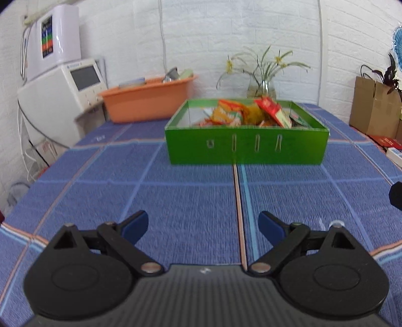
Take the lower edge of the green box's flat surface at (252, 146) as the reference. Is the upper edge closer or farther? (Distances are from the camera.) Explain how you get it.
Normal (right, down, forward): (-0.10, 0.56, -0.82)
Result: closer

